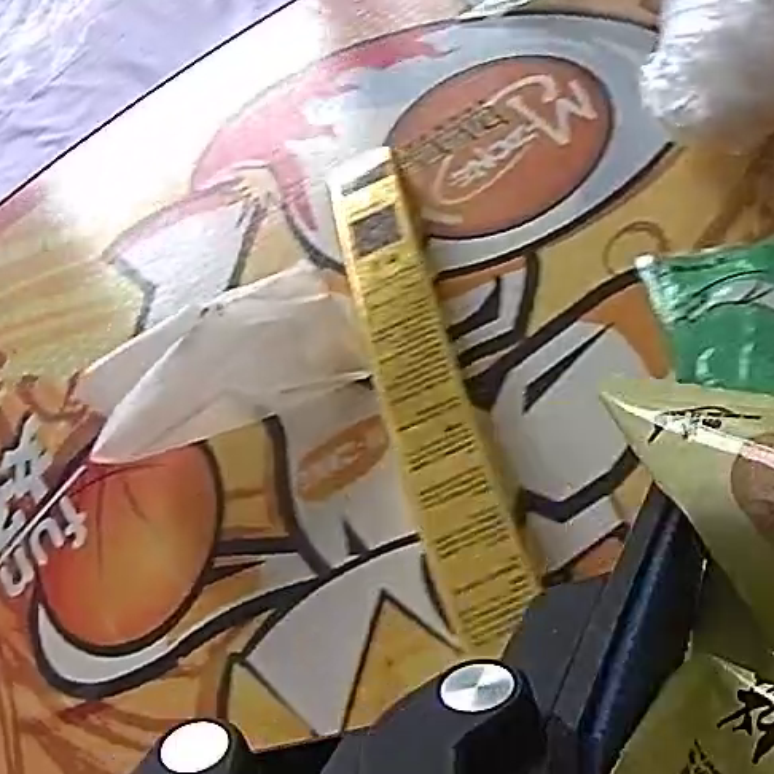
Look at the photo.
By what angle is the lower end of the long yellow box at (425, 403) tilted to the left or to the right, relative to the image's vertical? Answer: 17° right
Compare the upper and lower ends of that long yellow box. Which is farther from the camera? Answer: upper
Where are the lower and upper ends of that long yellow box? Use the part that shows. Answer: (512, 648) and (360, 152)
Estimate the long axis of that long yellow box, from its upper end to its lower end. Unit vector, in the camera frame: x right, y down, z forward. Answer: x=0.21, y=0.78, z=-0.59
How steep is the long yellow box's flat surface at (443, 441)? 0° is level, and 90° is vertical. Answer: 1°
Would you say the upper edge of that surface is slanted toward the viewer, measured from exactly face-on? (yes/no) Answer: no
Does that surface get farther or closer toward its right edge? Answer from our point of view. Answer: closer
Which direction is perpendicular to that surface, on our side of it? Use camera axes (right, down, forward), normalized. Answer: x=-0.40, y=-0.48, z=-0.78
